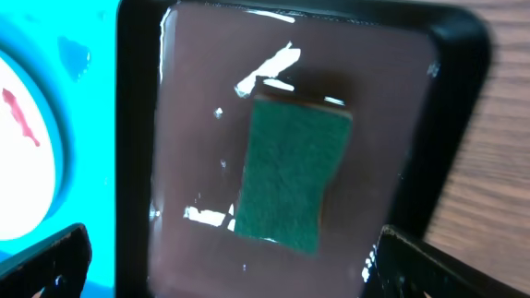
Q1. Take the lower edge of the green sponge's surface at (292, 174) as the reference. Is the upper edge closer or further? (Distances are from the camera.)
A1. closer

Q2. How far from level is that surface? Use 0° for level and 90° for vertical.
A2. 2°

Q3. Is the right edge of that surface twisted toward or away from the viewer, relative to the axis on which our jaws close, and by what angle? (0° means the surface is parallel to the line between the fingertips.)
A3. toward the viewer by 14°

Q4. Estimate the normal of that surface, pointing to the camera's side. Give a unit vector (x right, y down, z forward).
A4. (-0.14, 0.29, -0.95)

